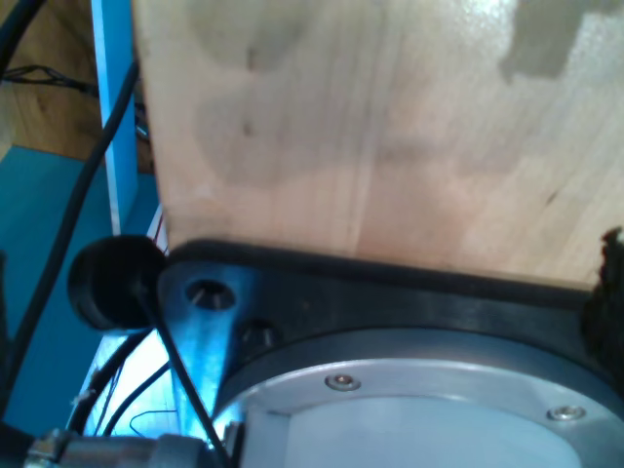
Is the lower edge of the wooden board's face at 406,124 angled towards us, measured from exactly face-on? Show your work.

Normal (right, down, forward): [-0.09, 0.72, -0.68]
Result: no

